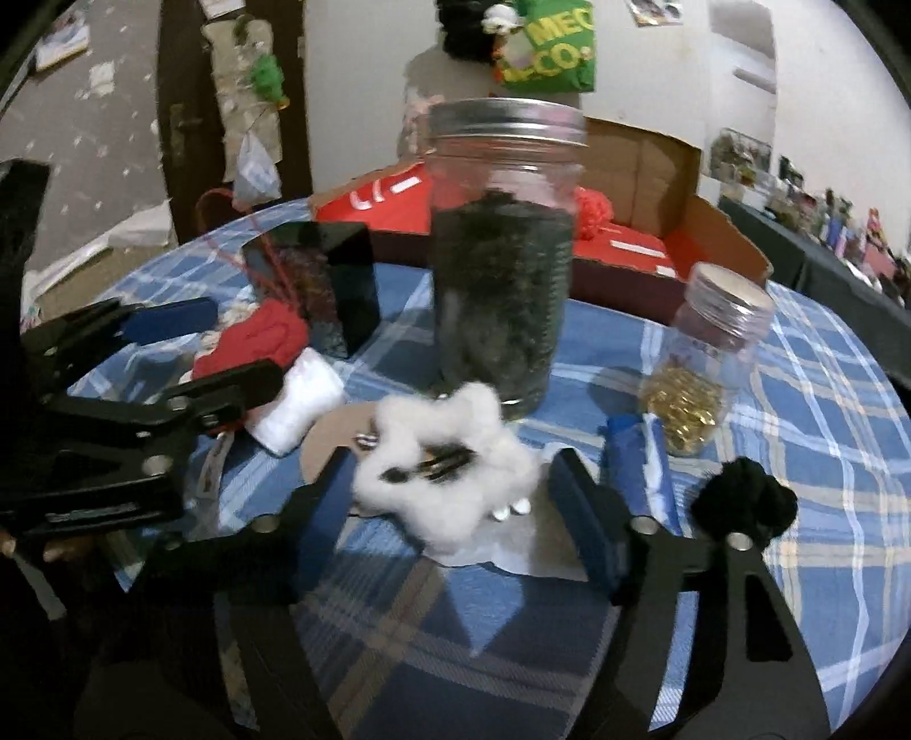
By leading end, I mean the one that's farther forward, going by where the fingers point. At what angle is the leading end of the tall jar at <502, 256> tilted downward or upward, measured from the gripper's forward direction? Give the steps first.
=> Ends: lower <490, 416>; upper <508, 98>
Axis, upper to lower (right, down, forward): (0.00, 0.78, 0.62)
Fingers: (-0.01, -0.27, 0.96)
Result: 68 degrees down
